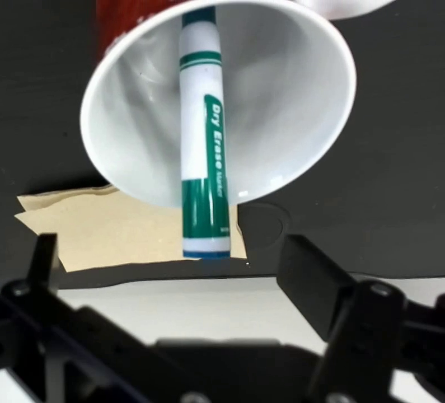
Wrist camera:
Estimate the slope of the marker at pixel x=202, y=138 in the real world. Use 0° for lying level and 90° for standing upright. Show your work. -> Ends: upper x=198, y=9; lower x=206, y=258
Axis, lower to upper (right, down, forward): [-0.03, -1.00, 0.00]
Up: [0.14, 0.74, -0.65]
Result: 49 degrees
